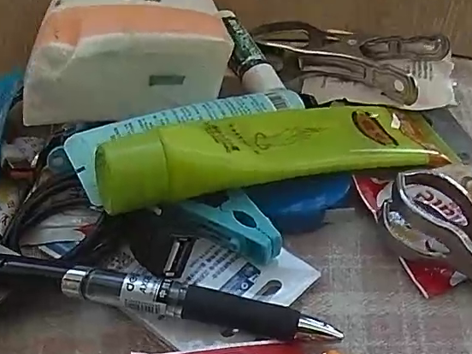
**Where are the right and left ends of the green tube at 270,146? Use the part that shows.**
448,136 and 96,183

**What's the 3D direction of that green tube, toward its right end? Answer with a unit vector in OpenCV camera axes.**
(0.87, -0.14, 0.48)

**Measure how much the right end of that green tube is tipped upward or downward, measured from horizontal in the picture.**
8 degrees upward

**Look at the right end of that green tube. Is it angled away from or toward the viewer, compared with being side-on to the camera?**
Away from the viewer

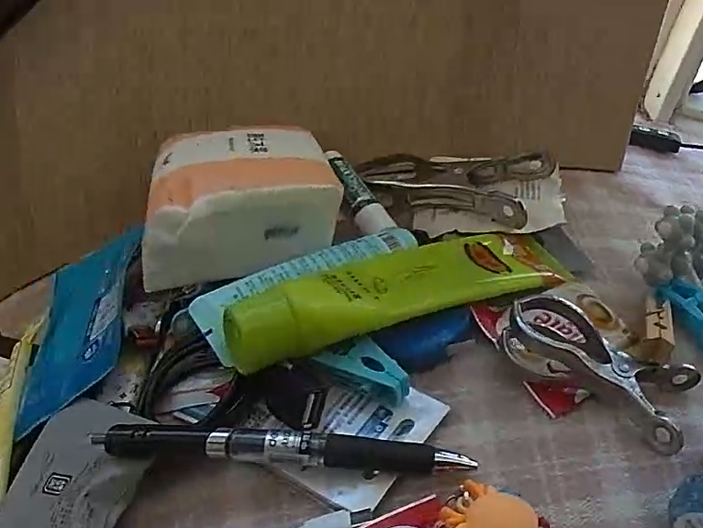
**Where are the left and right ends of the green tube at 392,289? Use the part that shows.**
228,350 and 563,251

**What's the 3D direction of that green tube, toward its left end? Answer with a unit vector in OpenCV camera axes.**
(-0.84, 0.19, -0.51)

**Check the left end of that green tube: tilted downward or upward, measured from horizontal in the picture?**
Downward

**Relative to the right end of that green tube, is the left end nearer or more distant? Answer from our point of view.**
Nearer

